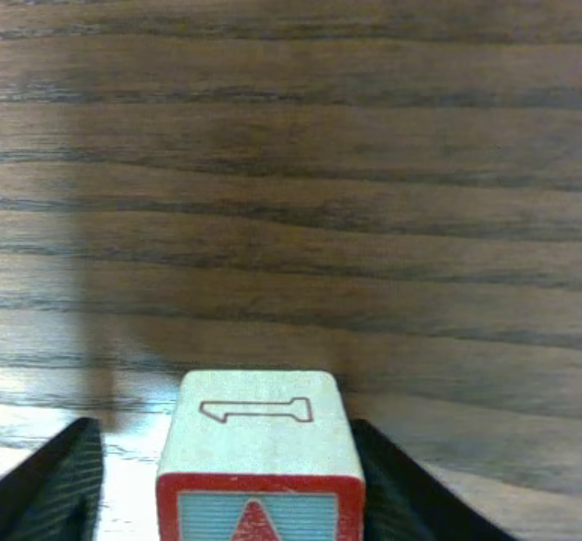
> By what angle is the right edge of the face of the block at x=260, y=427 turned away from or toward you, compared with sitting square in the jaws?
Toward me by 2 degrees
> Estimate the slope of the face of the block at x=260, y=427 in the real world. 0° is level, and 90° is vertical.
89 degrees
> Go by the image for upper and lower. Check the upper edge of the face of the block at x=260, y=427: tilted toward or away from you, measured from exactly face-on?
Away from me
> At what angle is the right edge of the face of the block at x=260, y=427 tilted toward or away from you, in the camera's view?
Away from me by 2 degrees
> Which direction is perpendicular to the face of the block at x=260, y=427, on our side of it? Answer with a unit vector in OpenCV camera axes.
(0.02, -0.95, -0.30)
